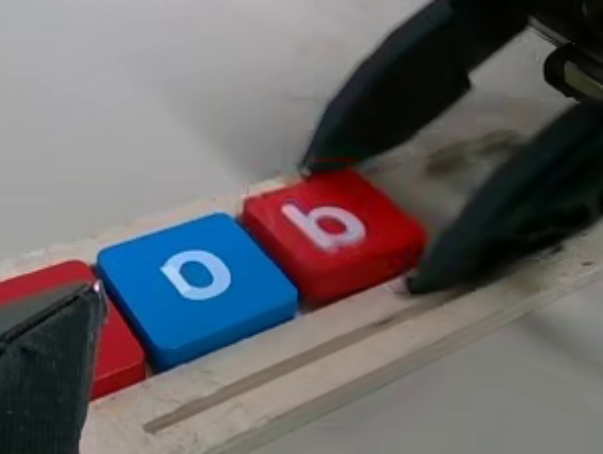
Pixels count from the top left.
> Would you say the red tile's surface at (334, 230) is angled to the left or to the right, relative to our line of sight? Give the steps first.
Normal (right, down, forward): [0.12, -0.79, -0.60]
Result: Right.
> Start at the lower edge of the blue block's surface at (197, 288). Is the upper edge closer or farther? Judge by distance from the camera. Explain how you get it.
Normal (right, down, forward): [0.13, -0.77, -0.62]
Result: Farther.
